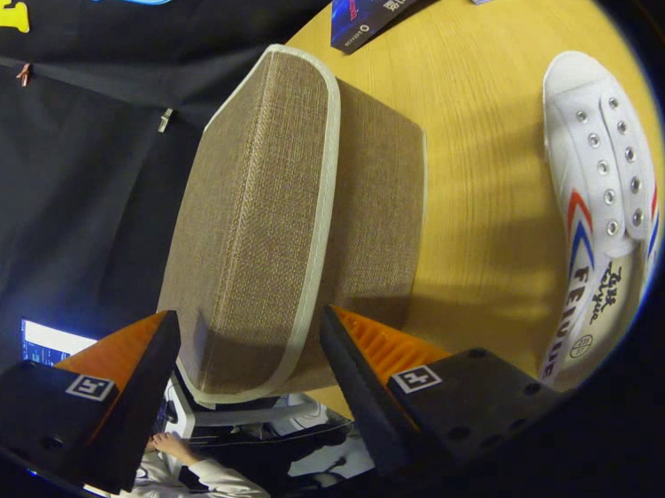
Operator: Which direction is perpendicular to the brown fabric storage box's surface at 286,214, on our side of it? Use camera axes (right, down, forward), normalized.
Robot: x=0.67, y=0.03, z=-0.74
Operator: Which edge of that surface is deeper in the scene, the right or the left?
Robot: Right.
